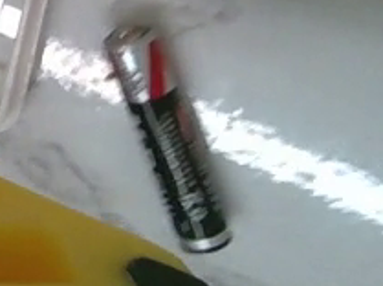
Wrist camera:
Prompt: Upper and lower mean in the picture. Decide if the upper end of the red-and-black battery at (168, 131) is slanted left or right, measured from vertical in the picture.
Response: Left

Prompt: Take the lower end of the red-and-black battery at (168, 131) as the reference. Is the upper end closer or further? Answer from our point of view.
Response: Closer

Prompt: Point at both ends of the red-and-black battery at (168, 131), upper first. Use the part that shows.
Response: (127, 23) and (213, 251)

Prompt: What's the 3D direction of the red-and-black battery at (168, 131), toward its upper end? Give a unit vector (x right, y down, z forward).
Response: x=-0.27, y=-0.88, z=-0.38

